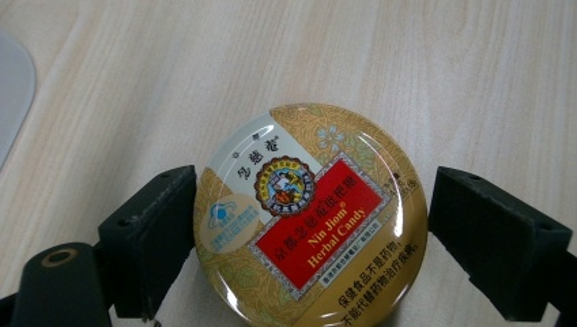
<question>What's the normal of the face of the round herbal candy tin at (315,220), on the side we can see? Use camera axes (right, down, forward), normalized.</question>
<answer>x=0.04, y=-0.20, z=-0.98</answer>
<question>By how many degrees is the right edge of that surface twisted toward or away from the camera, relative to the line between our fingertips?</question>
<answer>3 degrees away from the camera</answer>
